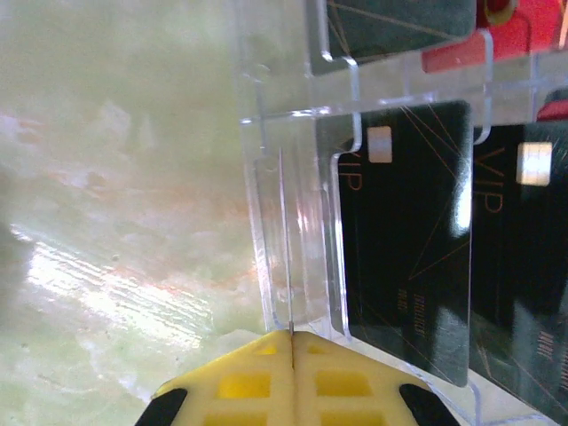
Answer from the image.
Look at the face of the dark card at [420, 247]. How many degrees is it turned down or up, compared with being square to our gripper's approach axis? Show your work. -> Normal (right, down, forward): (-0.67, 0.21, -0.71)
Fingers: (0.01, -0.42, 0.91)
Result: Up by 9 degrees.
